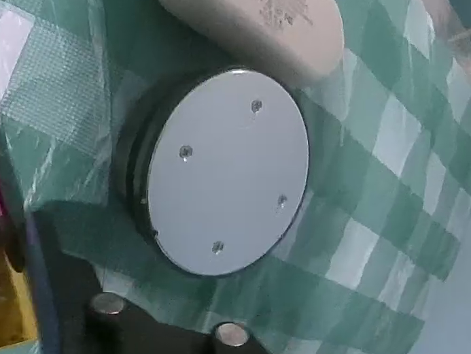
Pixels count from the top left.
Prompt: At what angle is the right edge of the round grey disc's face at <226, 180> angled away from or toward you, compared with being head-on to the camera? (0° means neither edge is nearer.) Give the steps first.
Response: Normal (right, down, forward): (0.57, 0.23, -0.79)
Result: 35° away from me

